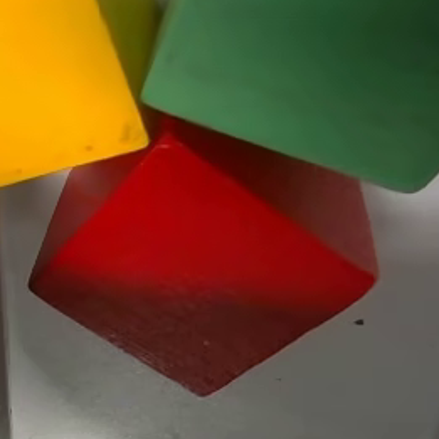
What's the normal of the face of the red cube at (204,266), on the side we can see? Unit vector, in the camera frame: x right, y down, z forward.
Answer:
x=-0.02, y=0.57, z=-0.82
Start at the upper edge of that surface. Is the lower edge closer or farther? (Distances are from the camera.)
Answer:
Farther
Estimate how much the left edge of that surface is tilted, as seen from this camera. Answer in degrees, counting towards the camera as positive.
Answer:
-3
